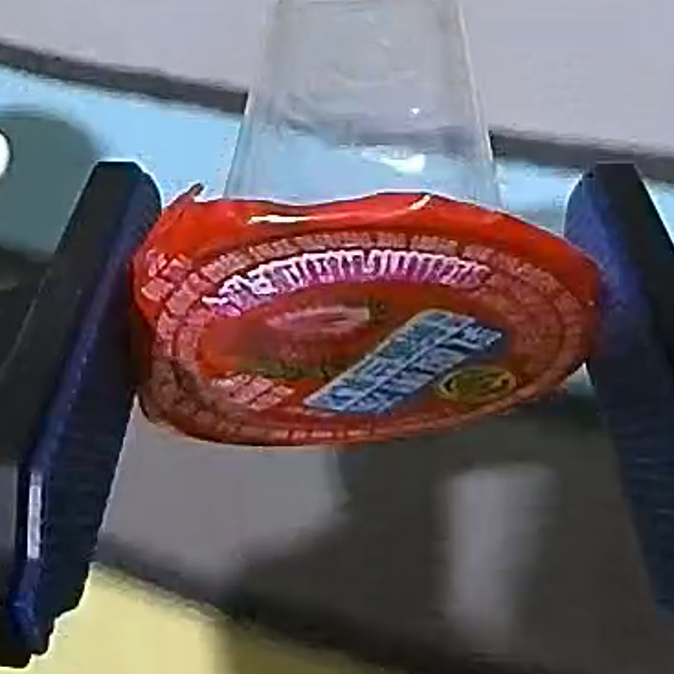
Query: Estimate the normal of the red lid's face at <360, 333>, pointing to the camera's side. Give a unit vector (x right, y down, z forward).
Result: (0.10, 0.71, -0.70)
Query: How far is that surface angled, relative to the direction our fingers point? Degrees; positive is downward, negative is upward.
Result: 9
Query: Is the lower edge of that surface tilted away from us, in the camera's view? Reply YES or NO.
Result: YES
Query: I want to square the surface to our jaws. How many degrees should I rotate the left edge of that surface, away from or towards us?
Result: turn it away from us by 6°
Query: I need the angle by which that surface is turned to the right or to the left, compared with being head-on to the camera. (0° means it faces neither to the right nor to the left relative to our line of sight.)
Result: right by 10°
